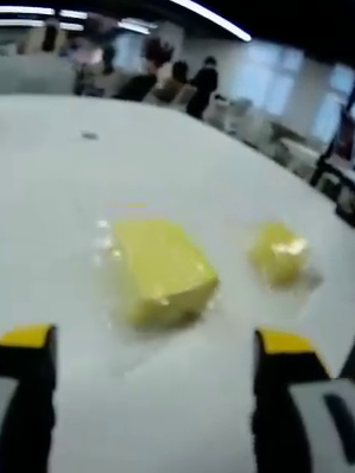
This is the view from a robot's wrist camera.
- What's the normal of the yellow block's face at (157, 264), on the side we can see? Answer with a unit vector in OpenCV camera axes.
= (0.33, -0.75, -0.58)
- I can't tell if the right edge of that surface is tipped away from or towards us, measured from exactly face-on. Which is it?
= Away
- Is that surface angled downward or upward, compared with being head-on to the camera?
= Up
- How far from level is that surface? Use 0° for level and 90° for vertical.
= 1°
